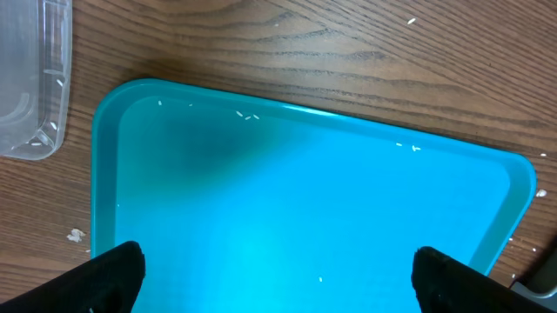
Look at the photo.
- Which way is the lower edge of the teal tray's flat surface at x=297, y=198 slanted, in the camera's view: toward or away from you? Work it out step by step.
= Normal (right, down, forward): [0.09, 0.35, -0.93]
Result: Away
